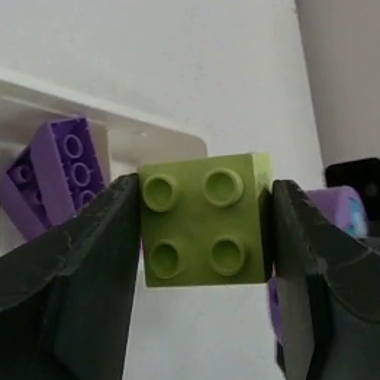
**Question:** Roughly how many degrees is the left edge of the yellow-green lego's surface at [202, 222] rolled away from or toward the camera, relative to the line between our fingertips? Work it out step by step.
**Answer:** Normal (right, down, forward): x=-0.27, y=0.04, z=-0.96
Line between the fingertips: x=1.00, y=0.00, z=-0.09
Result: Away from the camera by 11°.

